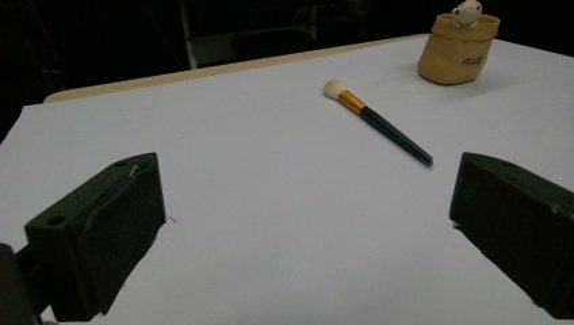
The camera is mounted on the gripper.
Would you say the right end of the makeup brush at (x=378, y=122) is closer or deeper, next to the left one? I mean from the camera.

closer

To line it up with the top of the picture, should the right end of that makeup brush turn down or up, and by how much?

turn it 37 deg up

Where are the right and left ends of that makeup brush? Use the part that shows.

(x=432, y=164) and (x=326, y=83)

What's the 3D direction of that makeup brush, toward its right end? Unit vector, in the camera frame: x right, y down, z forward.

x=0.40, y=0.57, z=-0.72

